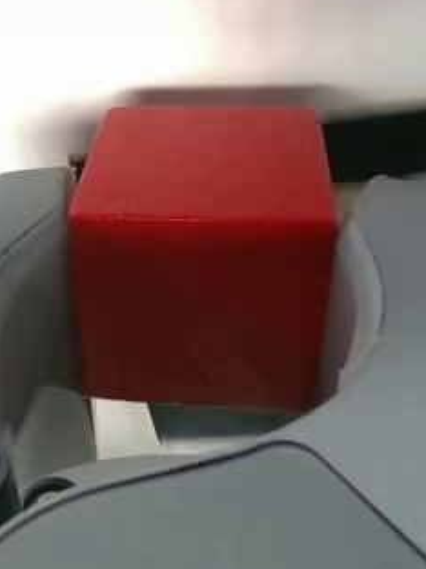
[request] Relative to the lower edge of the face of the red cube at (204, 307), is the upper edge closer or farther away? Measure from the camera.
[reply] Closer.
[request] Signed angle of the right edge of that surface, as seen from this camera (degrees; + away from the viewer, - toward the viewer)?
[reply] -2
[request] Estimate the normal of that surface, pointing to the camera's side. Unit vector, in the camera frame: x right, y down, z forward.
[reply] (-0.02, 0.55, -0.83)
